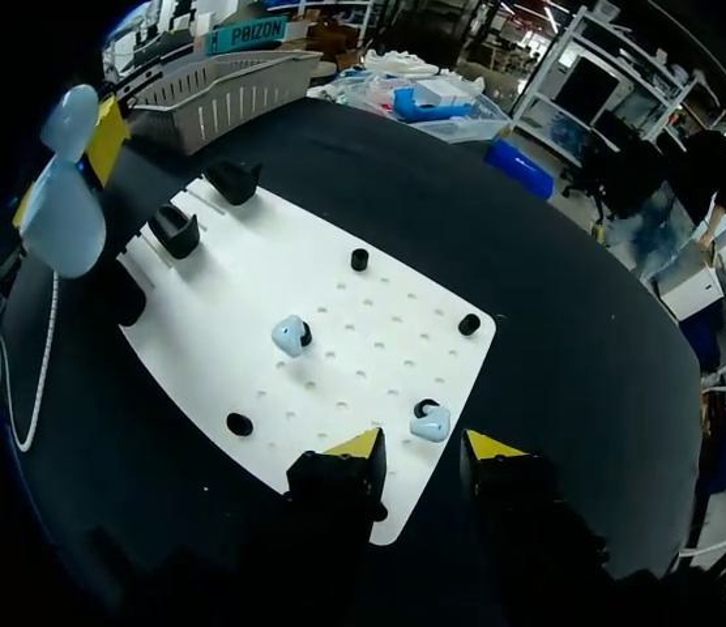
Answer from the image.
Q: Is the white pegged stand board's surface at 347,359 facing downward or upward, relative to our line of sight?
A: Up.
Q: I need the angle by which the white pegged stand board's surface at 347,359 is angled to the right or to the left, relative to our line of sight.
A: 1° right.
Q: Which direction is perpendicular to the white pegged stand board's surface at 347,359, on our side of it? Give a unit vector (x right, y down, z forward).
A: [0.07, -0.43, -0.90]
